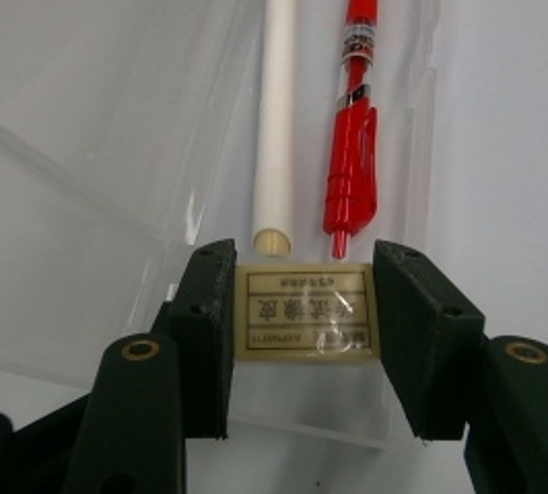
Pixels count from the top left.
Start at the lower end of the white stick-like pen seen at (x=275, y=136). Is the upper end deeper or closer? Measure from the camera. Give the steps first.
Ends: upper (x=279, y=0); lower (x=270, y=255)
Axis, lower to upper (right, down, forward): (0.03, -0.91, 0.41)
Result: Deeper.
